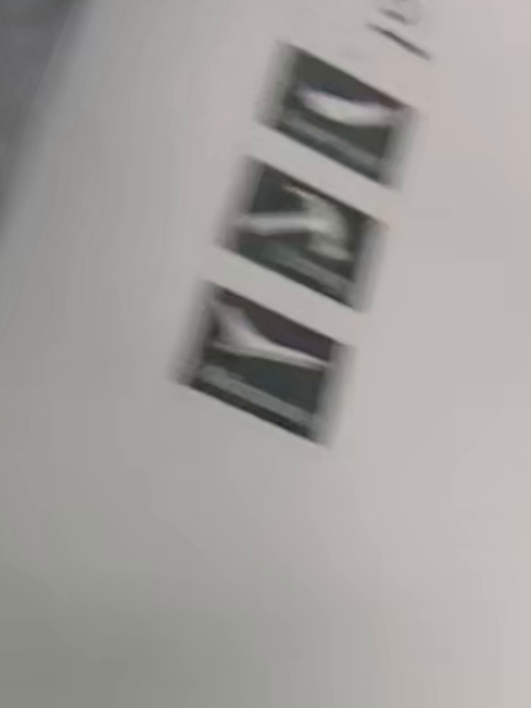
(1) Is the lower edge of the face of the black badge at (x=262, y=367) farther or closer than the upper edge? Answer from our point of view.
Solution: closer
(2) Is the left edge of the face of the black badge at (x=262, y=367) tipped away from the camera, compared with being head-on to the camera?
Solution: no
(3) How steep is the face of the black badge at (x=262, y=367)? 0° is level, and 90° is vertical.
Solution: 6 deg
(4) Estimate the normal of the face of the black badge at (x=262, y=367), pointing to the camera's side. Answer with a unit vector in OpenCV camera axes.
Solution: (0.29, -0.49, -0.82)
